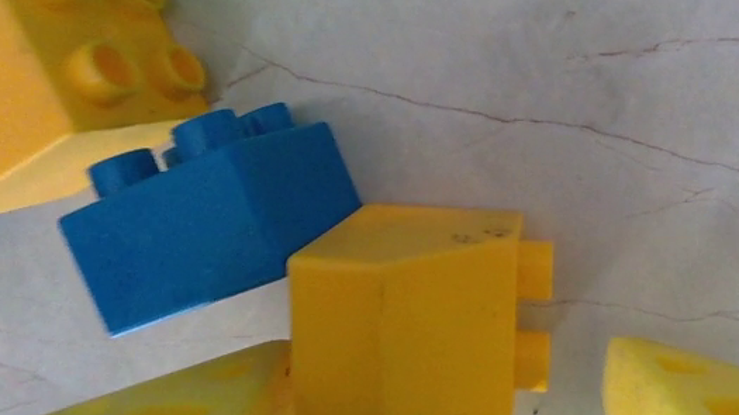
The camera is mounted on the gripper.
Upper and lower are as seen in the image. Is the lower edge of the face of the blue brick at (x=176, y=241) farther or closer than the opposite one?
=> Farther.
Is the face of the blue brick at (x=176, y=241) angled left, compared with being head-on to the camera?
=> Yep.
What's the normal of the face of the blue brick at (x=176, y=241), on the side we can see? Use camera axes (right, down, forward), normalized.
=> [-0.25, 0.18, -0.95]
